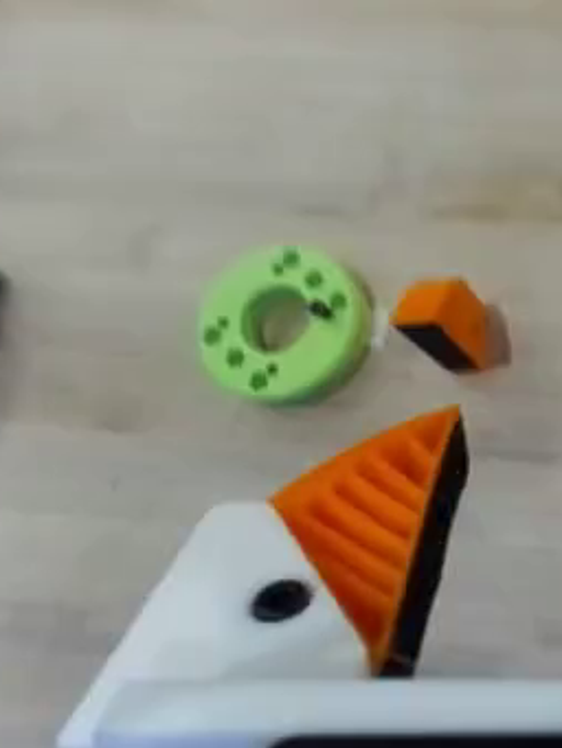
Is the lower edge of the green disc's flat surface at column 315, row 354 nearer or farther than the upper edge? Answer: nearer
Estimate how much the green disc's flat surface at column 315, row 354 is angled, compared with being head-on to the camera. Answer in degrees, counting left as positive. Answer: 27
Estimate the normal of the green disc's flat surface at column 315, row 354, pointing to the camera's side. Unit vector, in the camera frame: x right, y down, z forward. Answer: x=-0.47, y=-0.27, z=-0.84
